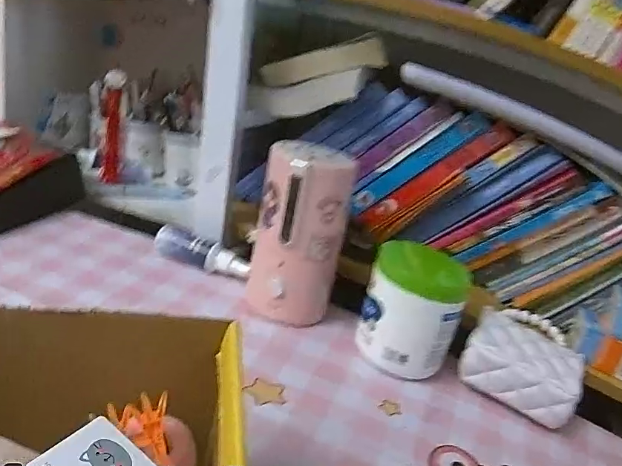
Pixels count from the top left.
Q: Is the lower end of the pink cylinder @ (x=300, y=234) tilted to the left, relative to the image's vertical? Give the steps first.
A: Ends: lower (x=281, y=323); upper (x=316, y=145)
Result: yep
